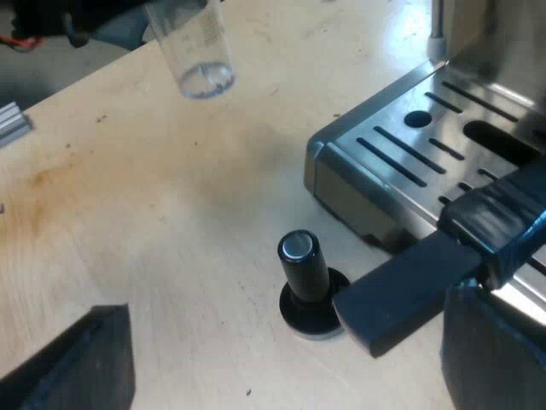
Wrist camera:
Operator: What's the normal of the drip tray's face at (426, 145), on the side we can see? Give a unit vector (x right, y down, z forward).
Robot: [-0.24, -0.65, -0.72]
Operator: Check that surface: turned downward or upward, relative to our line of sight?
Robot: up
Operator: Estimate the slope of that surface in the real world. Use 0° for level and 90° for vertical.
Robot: 0 deg
